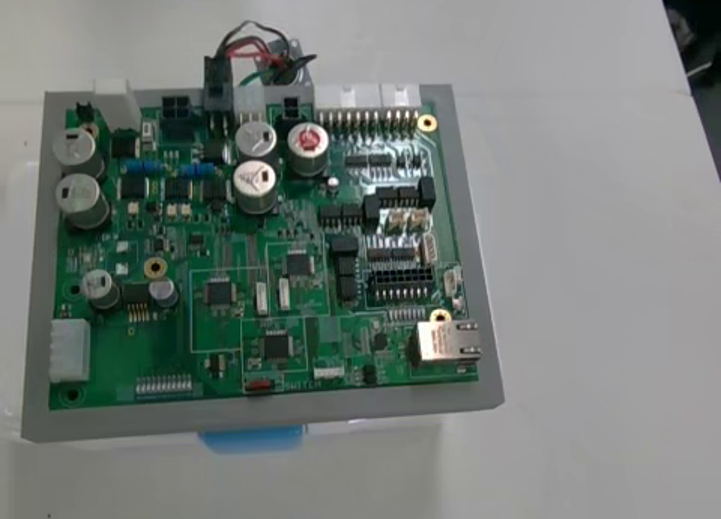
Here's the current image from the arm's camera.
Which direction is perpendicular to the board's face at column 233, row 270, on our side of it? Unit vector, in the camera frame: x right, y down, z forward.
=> x=0.08, y=-0.43, z=-0.90
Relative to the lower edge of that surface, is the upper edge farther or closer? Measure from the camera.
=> farther
